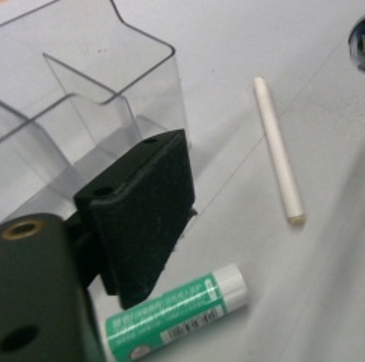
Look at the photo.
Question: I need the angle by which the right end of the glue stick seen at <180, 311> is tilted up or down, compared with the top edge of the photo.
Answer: up by 25 deg

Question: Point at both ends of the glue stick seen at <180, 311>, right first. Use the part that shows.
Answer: <244, 282> and <103, 346>

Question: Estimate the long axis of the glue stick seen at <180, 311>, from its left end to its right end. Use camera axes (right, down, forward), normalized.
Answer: [0.95, -0.31, 0.06]

